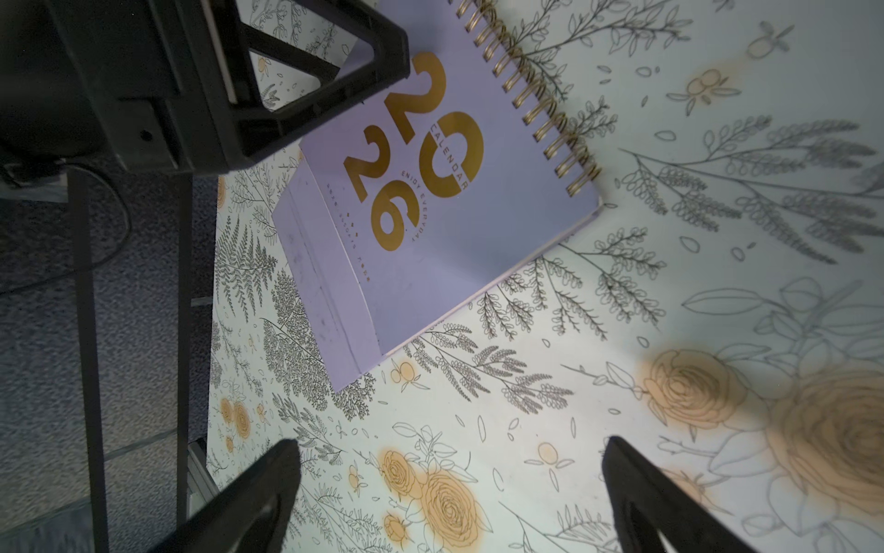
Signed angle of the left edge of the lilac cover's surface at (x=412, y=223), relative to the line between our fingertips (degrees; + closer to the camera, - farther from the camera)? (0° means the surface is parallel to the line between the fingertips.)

-34

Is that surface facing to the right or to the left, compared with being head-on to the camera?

To the left

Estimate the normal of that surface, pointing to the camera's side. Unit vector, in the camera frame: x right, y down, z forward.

[-0.57, 0.09, -0.81]

